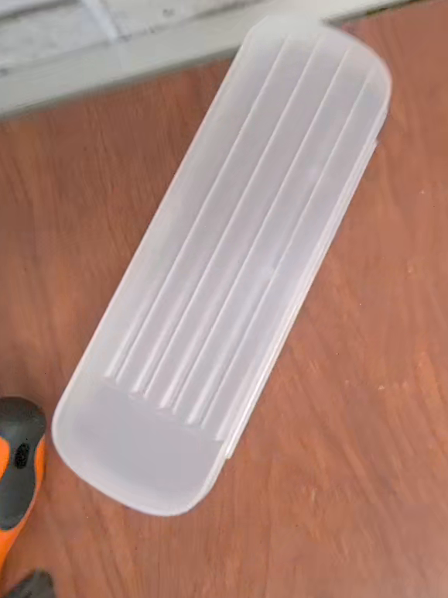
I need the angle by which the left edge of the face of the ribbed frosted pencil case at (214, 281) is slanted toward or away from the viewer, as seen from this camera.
Away by 12 degrees
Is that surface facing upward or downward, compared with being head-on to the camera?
Up
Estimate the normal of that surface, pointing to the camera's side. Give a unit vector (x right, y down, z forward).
(-0.19, -0.14, -0.97)
